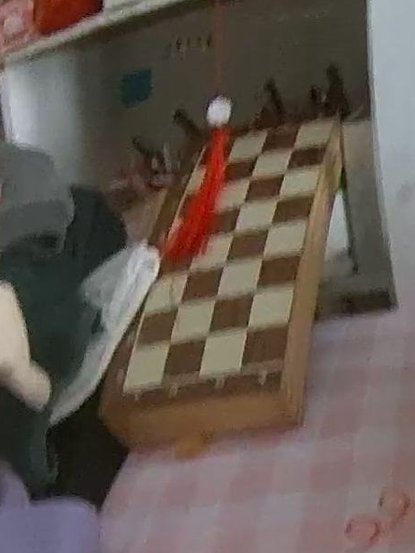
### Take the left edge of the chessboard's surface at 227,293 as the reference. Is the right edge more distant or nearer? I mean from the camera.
nearer

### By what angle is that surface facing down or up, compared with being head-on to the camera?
up by 43°

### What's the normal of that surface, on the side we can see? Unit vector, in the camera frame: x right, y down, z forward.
(-0.39, -0.66, -0.65)

